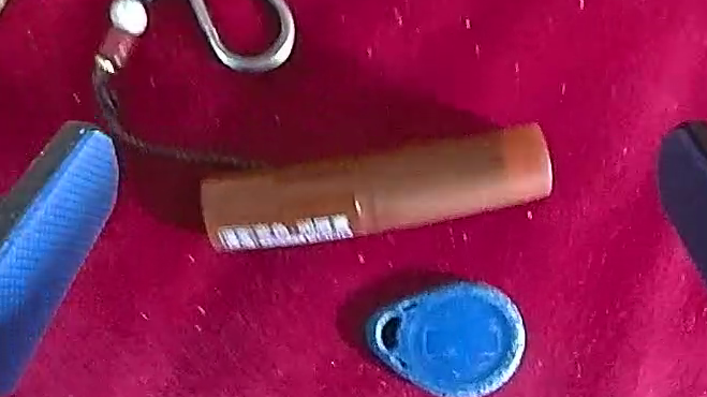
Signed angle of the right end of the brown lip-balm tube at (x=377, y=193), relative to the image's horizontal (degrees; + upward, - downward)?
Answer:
10
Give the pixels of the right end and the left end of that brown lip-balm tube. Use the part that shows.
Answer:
(x=549, y=156) and (x=203, y=218)
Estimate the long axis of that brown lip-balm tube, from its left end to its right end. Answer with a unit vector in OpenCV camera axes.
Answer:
x=0.98, y=-0.18, z=-0.03
